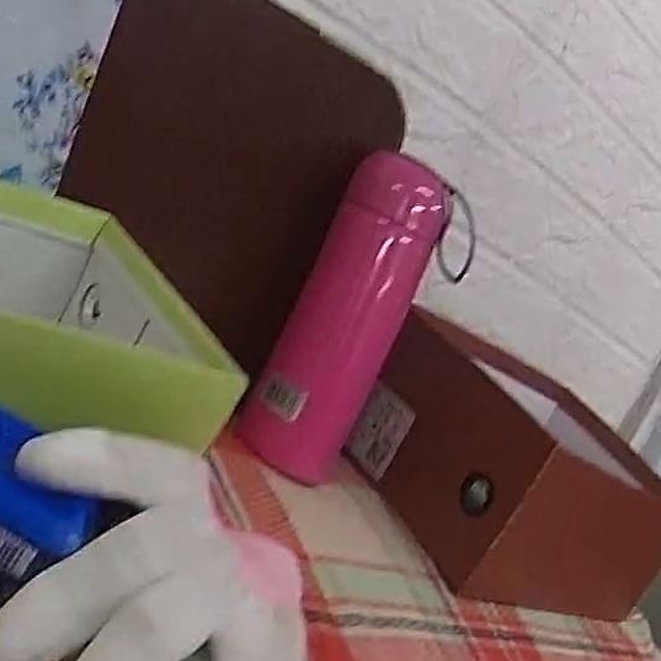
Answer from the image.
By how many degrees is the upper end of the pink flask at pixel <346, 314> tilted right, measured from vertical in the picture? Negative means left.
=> 26
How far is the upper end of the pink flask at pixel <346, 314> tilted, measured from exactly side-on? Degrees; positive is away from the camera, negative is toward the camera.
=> 2
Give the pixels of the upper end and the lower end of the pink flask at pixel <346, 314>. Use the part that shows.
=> <415, 161> and <266, 464>
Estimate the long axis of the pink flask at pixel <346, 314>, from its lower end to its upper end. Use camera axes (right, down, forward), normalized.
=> x=0.49, y=-0.87, z=0.00
